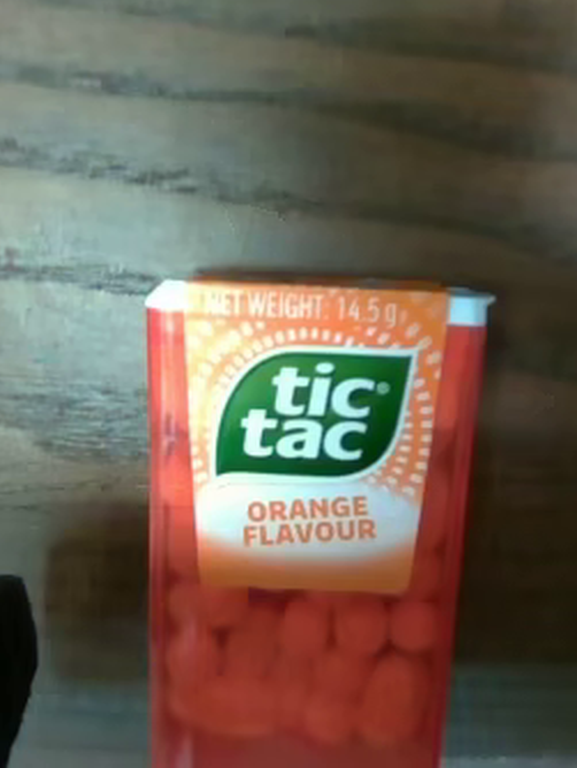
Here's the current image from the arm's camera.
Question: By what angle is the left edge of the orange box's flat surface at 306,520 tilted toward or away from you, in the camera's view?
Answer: 1° away

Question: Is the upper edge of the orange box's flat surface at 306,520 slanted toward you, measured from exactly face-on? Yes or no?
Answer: yes

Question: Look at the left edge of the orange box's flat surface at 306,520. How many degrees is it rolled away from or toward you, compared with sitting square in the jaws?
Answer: 6° toward

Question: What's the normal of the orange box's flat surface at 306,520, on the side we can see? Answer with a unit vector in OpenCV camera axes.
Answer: (-0.04, 0.22, -0.98)

